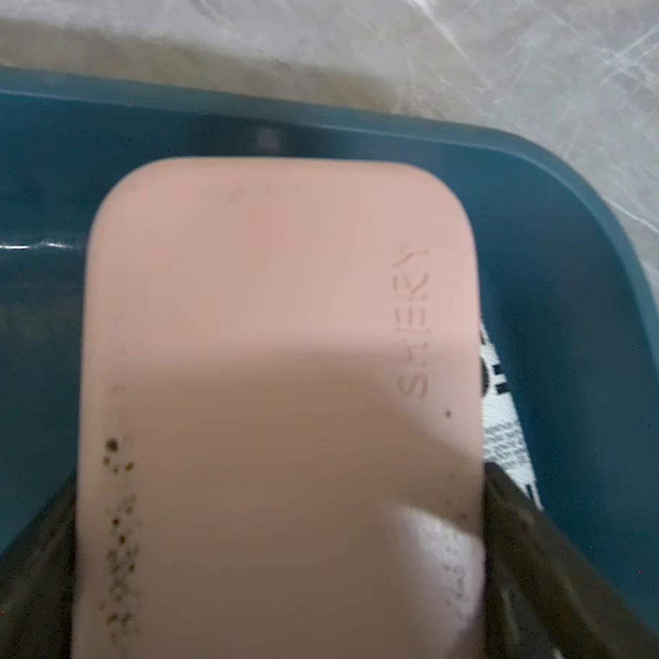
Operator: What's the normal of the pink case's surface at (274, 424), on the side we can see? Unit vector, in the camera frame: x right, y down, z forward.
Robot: x=0.20, y=0.06, z=-0.98
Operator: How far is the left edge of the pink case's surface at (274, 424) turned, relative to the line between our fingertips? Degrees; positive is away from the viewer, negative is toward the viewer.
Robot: -7
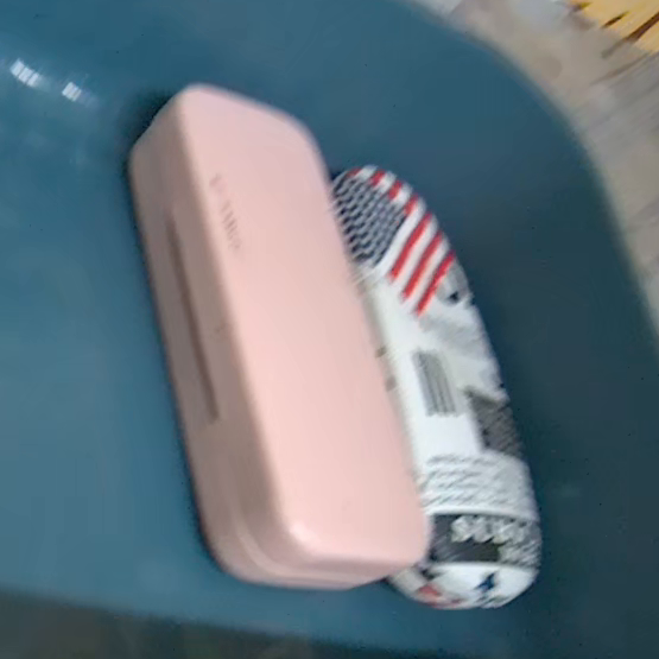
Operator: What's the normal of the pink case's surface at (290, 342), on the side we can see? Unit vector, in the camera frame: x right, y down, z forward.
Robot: x=0.74, y=-0.47, z=-0.47
